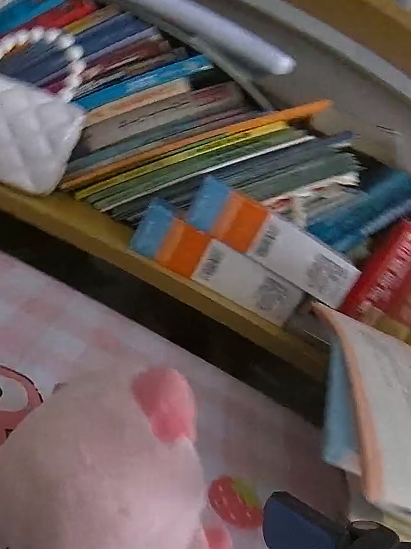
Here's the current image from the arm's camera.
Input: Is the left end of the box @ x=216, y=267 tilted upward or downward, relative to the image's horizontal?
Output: Up
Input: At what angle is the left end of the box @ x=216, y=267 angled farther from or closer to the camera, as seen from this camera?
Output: Closer by 7°
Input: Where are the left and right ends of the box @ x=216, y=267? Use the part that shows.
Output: x=137, y=226 and x=294, y=312
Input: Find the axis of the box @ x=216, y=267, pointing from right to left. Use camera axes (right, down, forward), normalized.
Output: (-0.88, -0.47, -0.11)
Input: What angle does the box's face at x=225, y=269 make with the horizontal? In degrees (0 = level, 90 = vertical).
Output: 85°
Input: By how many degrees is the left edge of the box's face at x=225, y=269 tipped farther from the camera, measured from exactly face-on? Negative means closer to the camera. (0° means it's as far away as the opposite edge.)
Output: -3
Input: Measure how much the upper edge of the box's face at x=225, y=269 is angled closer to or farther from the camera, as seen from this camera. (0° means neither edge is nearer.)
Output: Closer by 12°
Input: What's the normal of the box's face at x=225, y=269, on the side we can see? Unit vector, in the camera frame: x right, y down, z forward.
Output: (0.01, 0.23, -0.97)
